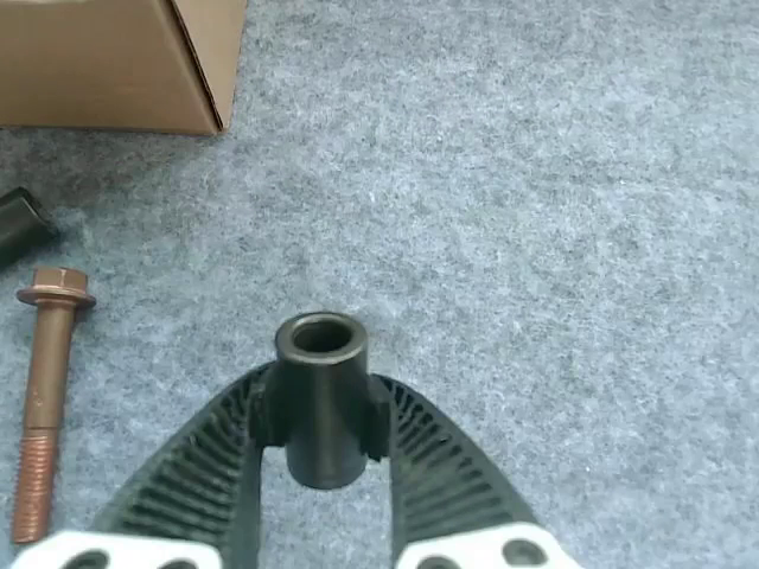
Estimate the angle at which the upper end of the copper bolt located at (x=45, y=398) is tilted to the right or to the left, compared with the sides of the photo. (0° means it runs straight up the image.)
right by 7 deg
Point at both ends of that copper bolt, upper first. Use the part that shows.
(x=63, y=268) and (x=28, y=541)
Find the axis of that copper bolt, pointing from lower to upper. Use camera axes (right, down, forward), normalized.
(-0.03, -0.96, 0.26)
